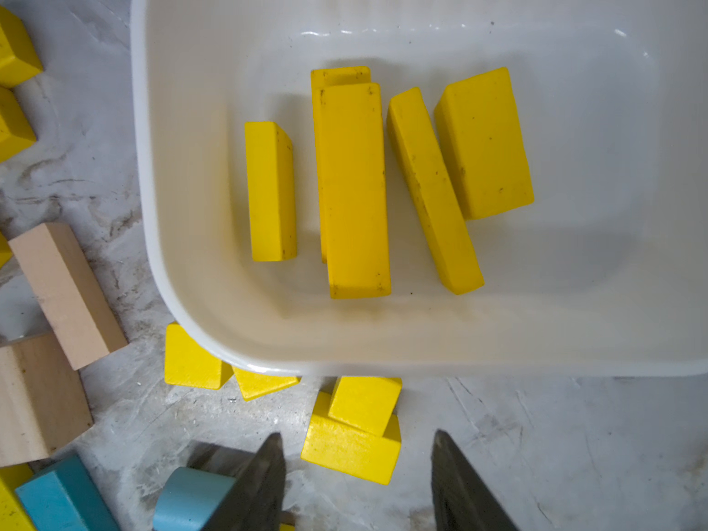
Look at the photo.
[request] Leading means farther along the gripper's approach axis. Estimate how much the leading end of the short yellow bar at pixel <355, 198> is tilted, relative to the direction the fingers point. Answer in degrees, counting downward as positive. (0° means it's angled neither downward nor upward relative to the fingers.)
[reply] -69
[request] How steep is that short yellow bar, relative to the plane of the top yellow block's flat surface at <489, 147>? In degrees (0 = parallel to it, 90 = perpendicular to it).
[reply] 1°
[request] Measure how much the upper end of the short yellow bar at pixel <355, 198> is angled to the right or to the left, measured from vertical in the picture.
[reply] 3° left
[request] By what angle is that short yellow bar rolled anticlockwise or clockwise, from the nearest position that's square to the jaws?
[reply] 4° anticlockwise
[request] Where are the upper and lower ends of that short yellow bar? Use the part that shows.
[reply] <349, 84> and <361, 297>
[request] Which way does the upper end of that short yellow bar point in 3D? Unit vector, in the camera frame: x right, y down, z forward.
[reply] (-0.06, -1.00, -0.07)
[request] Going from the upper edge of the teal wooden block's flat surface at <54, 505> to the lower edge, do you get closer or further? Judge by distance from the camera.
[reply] Further
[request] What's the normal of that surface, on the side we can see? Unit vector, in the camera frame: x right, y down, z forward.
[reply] (-0.04, 0.09, -0.99)
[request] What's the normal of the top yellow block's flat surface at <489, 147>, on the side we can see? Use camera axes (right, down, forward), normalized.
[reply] (-0.06, 0.09, -0.99)
